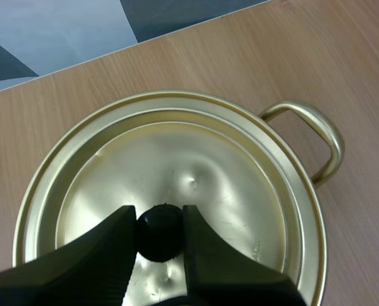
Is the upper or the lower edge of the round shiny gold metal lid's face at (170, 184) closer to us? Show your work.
Normal (right, down, forward): x=-0.04, y=-0.27, z=-0.96
Result: The lower edge
